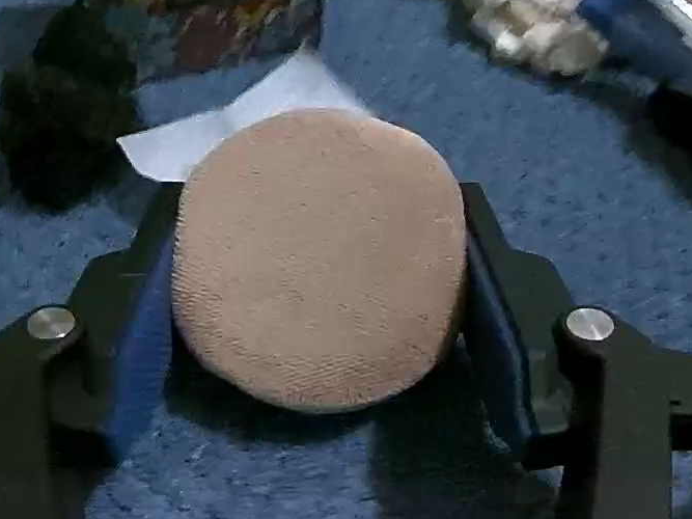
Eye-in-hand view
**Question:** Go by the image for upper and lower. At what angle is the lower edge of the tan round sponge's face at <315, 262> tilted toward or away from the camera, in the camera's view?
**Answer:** toward by 11 degrees

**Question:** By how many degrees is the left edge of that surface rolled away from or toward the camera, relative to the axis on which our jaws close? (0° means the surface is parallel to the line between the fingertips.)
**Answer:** away by 3 degrees

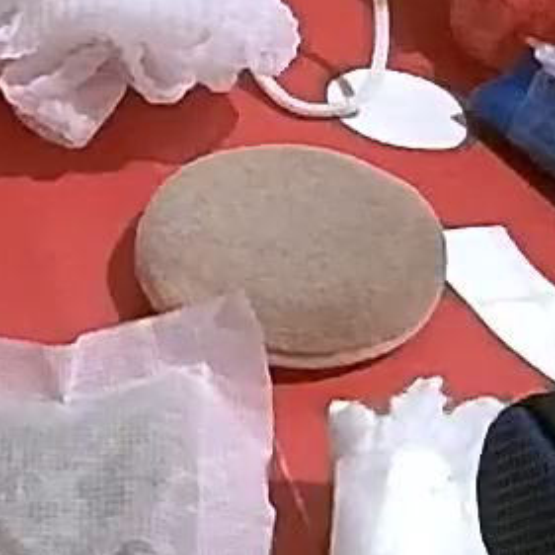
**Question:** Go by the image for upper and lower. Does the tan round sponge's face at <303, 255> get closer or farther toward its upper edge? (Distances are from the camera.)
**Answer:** farther

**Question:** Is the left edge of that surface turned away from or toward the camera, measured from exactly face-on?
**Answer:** toward

